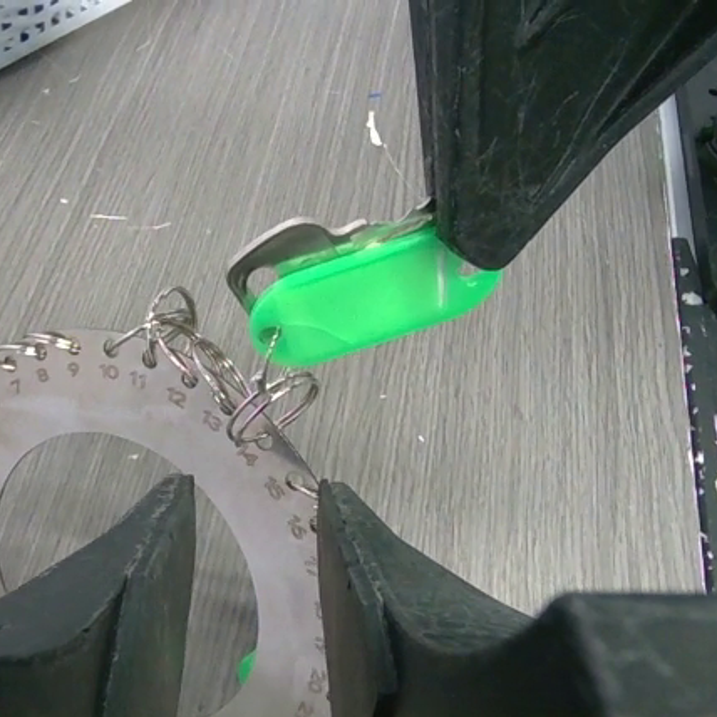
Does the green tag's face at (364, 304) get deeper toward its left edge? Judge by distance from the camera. nope
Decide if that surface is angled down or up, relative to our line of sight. down
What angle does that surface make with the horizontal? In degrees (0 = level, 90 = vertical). 68 degrees
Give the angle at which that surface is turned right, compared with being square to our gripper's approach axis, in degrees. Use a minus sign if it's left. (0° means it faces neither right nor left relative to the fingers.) 11
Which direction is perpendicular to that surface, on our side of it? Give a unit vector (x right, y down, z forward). [0.28, 0.53, -0.80]
